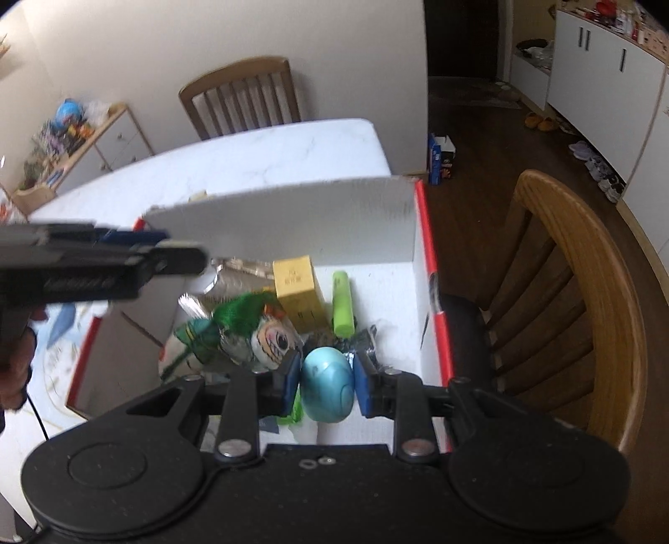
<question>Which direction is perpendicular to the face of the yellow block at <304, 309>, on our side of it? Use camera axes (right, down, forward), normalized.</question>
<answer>x=0.17, y=0.75, z=-0.64</answer>
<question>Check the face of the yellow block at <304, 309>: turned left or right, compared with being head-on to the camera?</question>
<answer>Right.</answer>
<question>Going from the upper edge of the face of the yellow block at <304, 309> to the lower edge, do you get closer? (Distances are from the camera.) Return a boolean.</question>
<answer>False</answer>
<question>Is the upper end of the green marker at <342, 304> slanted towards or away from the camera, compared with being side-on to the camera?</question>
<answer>Away from the camera.</answer>
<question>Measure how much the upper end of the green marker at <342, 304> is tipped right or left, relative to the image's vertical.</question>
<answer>Left by 4°.</answer>
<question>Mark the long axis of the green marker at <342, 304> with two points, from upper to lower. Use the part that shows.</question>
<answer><340, 270> and <344, 338></answer>
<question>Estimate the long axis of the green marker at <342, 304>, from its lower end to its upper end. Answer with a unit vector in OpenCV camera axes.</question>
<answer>x=-0.03, y=-0.60, z=0.80</answer>
